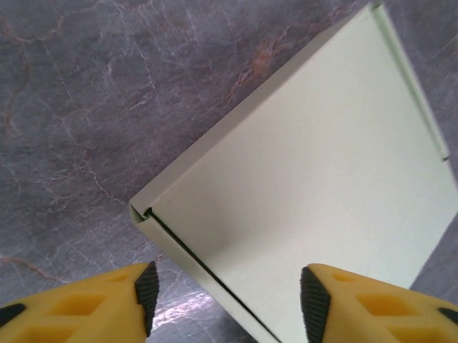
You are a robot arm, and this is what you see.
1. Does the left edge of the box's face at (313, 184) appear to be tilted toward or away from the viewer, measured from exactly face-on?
toward
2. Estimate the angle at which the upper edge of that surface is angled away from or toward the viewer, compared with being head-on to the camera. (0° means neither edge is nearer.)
7 degrees toward
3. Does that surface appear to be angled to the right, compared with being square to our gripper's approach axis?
yes
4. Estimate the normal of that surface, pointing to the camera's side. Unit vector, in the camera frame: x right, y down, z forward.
[0.42, 0.06, -0.91]
